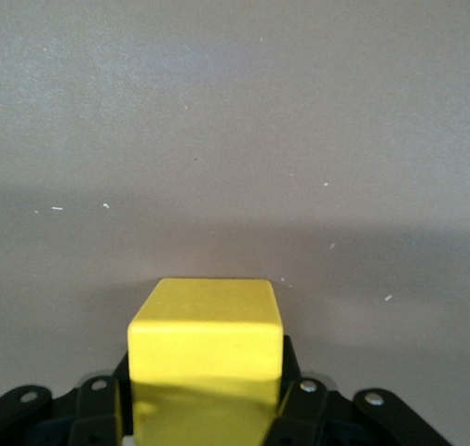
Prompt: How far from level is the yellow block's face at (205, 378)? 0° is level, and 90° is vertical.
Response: 3 degrees

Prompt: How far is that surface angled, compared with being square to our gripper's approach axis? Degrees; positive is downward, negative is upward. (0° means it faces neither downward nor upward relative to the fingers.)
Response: 3

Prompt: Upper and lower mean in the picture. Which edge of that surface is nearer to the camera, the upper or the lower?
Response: Upper

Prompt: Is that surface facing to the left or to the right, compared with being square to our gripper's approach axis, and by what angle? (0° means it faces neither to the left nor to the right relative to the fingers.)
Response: Right by 2 degrees

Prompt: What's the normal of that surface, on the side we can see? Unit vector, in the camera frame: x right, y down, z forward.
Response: x=0.03, y=0.16, z=-0.99

